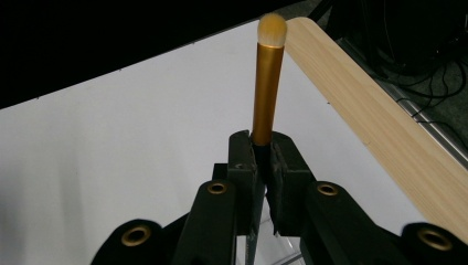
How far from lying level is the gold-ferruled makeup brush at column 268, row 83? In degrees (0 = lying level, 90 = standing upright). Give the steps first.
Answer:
Ends: lower column 261, row 145; upper column 275, row 13
Axis, upper to lower (right, down, forward): x=-0.03, y=0.85, z=0.52
Up: x=-0.06, y=-0.48, z=-0.88
Result: 60°
